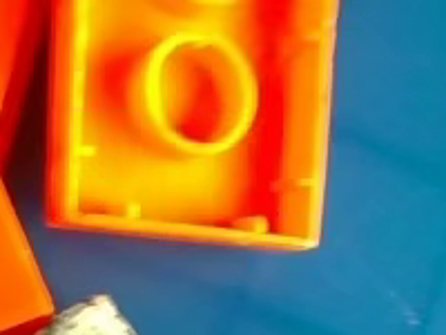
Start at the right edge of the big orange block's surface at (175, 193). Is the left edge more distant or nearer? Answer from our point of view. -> nearer
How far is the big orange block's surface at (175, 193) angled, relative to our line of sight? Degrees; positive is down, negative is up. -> -10
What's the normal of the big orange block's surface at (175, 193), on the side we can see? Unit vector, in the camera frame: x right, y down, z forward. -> (0.21, -0.19, -0.96)
